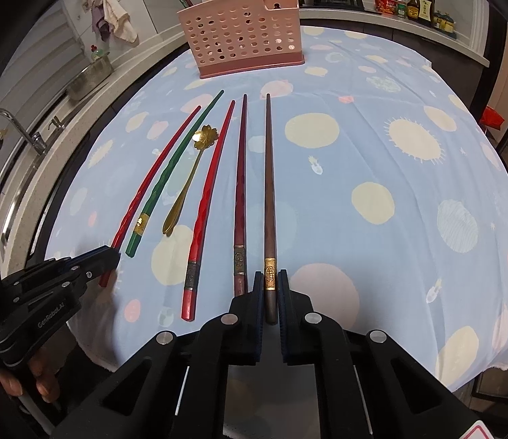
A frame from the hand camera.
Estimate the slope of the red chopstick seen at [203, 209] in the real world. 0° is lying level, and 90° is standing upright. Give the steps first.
Ends: upper [234, 100]; lower [187, 320]
Axis, lower to upper (right, down, forward): (0.07, -0.88, 0.47)
Up: (-0.22, -0.46, -0.86)
Result: 1°
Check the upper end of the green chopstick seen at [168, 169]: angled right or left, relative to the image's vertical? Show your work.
Ends: upper [223, 90]; lower [128, 256]
Result: Right
